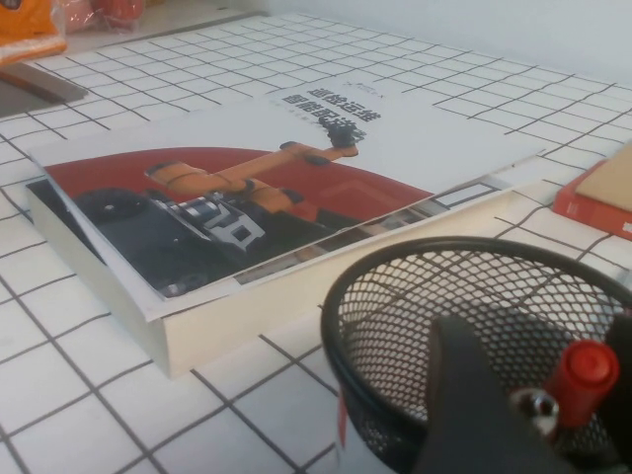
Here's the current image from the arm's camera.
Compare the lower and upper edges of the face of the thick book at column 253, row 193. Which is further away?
Upper.
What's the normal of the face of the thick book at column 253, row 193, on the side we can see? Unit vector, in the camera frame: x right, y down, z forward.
(0.01, -0.85, -0.53)
